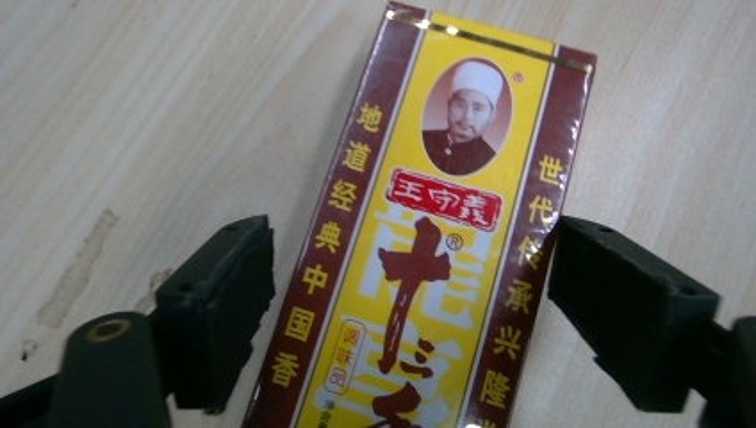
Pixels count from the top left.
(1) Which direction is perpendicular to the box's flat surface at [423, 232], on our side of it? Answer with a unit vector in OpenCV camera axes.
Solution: (-0.04, -0.16, -0.99)
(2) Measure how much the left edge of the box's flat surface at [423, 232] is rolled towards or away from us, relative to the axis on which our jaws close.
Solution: 2° away.
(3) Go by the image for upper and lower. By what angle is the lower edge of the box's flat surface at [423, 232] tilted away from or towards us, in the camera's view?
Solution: 6° towards.
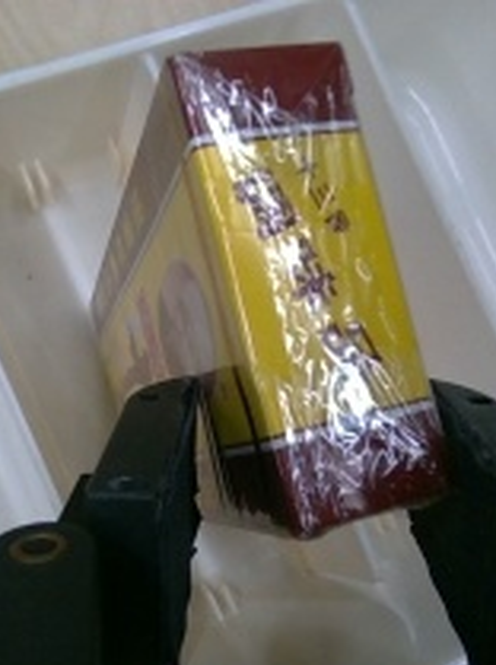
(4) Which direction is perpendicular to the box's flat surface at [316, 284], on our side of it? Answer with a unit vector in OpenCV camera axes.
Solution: (0.24, -0.17, -0.96)
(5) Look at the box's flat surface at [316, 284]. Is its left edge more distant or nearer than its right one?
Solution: Nearer.
